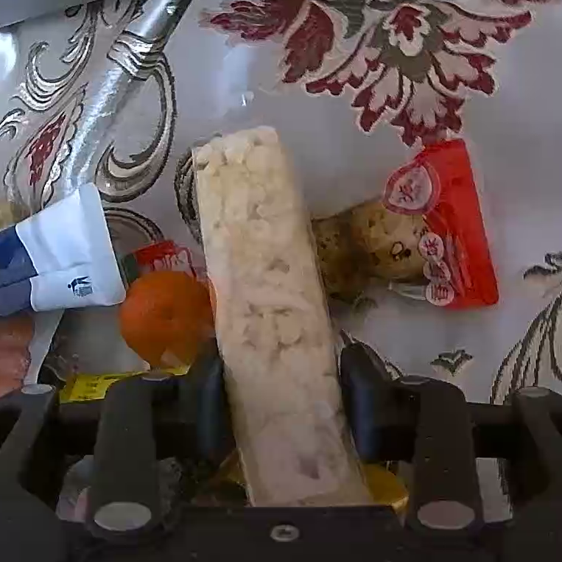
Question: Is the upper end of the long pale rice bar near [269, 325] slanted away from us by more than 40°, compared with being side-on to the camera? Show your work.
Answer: Ends: upper [231, 133]; lower [310, 515]
Axis, lower to upper (right, down, forward): x=-0.19, y=-0.87, z=0.44
Result: No

